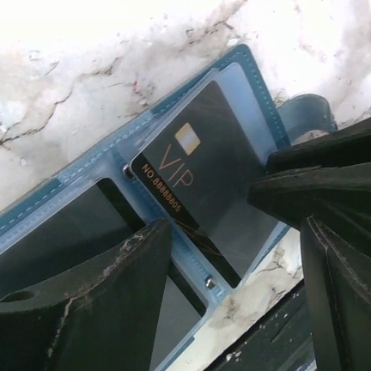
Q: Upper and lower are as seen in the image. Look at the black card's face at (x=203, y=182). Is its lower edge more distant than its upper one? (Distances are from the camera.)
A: Yes
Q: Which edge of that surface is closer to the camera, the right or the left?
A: The left edge
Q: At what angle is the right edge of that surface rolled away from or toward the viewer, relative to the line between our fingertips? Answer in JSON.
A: {"direction": "away", "degrees": 42}
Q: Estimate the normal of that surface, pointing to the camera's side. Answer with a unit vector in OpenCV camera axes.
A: [0.54, 0.17, -0.83]
